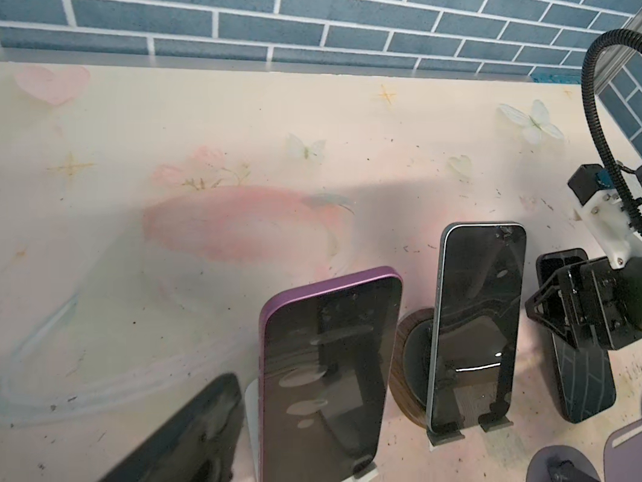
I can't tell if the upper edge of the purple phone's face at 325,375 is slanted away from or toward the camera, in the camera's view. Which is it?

Toward

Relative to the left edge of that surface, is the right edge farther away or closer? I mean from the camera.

Farther away

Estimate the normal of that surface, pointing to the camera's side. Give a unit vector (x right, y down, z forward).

[0.32, 0.56, -0.76]

